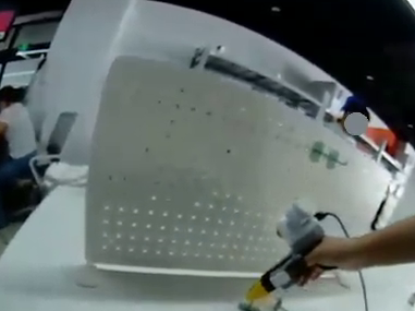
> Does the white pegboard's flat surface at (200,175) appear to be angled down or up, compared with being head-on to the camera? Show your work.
Normal (right, down, forward): x=0.26, y=0.19, z=-0.95
Result: down
